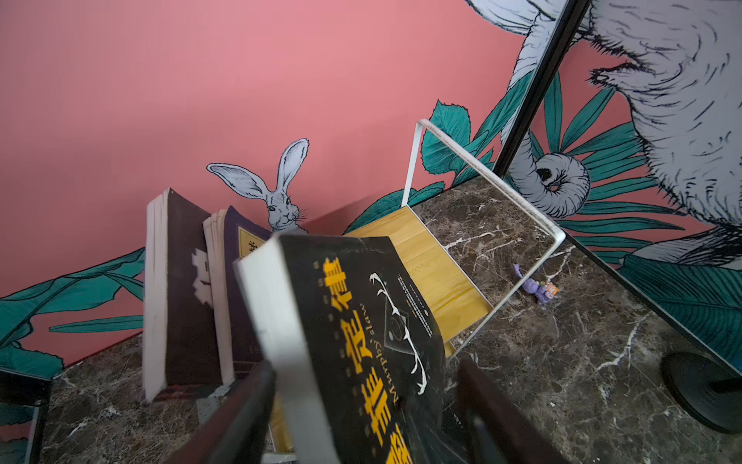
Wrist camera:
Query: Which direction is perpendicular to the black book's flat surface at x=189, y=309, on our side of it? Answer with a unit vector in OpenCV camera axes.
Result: [0.81, -0.58, -0.06]
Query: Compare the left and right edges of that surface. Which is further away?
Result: right
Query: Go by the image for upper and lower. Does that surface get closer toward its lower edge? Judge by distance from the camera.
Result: yes
